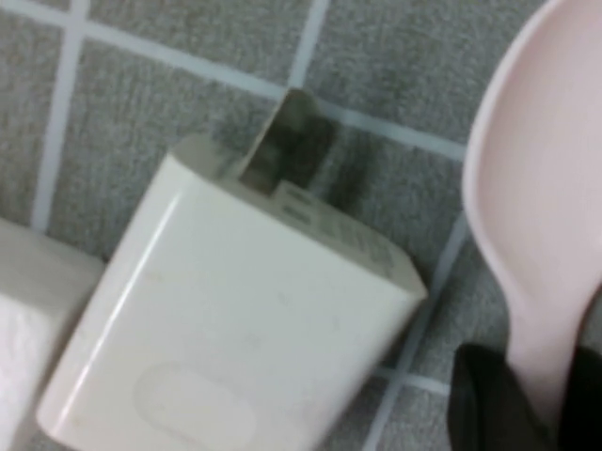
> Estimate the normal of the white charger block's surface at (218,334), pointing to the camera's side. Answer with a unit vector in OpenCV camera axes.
x=-0.01, y=0.34, z=-0.94
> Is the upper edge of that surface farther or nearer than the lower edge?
nearer
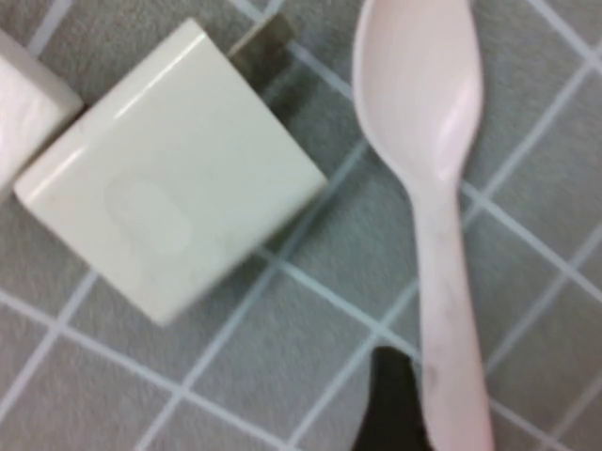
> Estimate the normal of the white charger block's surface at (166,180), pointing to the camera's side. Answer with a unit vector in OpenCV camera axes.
x=0.17, y=0.30, z=-0.94
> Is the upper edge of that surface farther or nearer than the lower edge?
nearer
